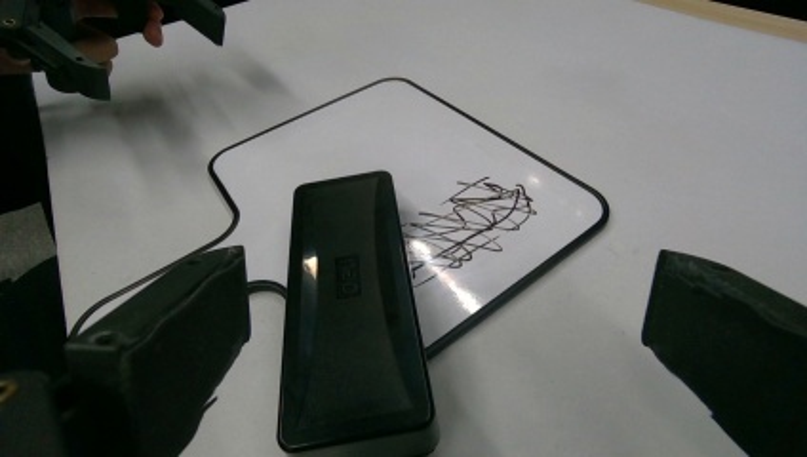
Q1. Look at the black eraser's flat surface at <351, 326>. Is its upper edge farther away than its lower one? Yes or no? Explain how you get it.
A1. Normal (right, down, forward): (-0.11, -0.68, -0.73)
Result: yes

